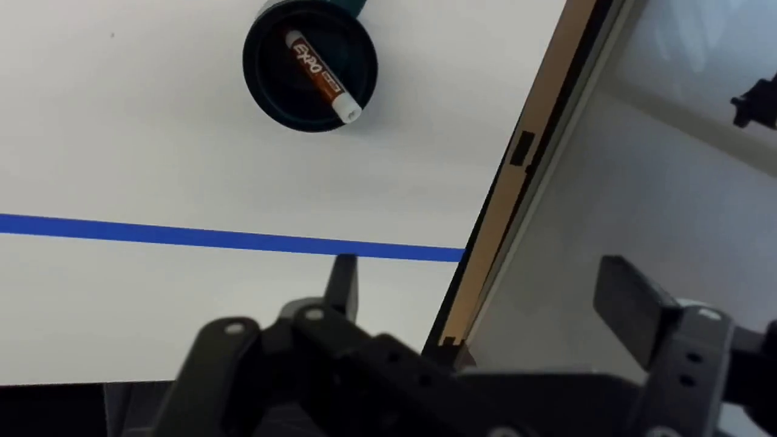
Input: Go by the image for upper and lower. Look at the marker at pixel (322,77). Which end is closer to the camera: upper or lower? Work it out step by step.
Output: Ends: upper (287,31); lower (355,119)
Axis, lower to upper (right, down, forward): (-0.59, -0.79, 0.18)
Result: Lower
